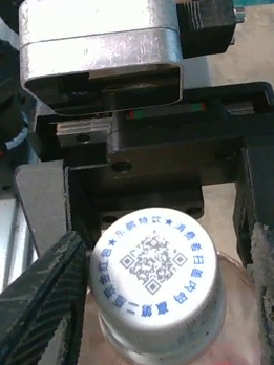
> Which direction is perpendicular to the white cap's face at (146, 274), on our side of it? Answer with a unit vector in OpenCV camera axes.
x=-0.15, y=-0.50, z=-0.85
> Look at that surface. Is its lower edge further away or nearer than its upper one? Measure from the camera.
nearer
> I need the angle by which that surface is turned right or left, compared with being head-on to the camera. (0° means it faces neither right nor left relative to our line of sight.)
left by 8 degrees
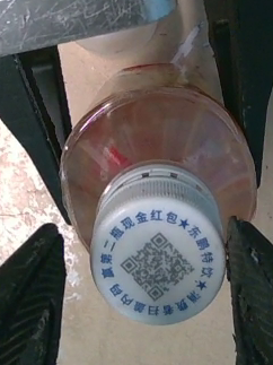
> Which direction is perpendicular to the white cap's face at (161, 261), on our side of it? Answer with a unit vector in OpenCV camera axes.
x=-0.04, y=0.34, z=-0.94
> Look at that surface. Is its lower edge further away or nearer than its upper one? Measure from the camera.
further away
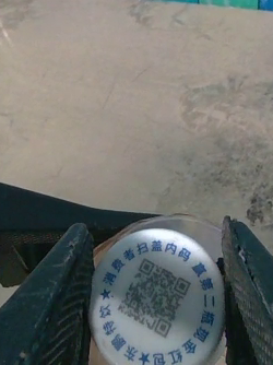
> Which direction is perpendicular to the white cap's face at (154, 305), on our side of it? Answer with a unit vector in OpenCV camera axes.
x=-0.10, y=-0.37, z=-0.92
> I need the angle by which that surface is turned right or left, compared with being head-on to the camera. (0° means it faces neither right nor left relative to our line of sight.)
left by 3 degrees
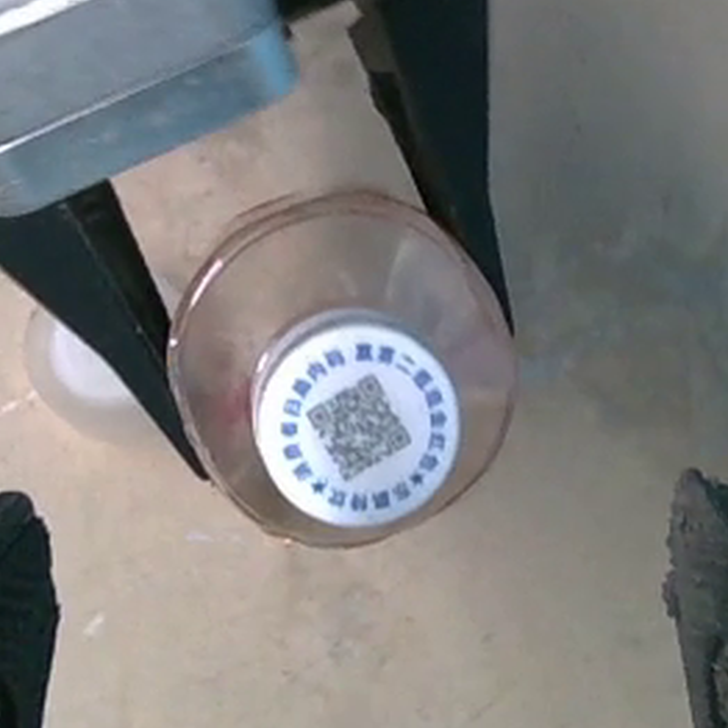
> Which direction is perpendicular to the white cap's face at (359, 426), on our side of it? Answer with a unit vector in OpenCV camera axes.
x=0.06, y=0.15, z=-0.99
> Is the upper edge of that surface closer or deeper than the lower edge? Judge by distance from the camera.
closer
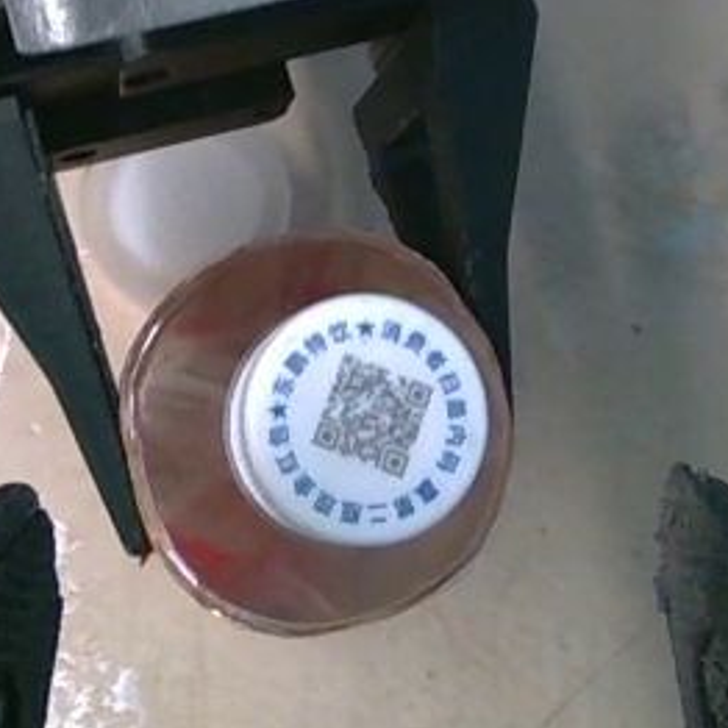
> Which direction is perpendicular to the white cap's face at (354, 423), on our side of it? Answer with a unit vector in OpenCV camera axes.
x=0.14, y=-0.05, z=-0.99
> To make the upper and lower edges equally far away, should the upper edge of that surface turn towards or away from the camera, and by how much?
0 degrees
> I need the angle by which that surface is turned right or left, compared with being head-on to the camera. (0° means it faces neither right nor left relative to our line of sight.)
right by 8 degrees
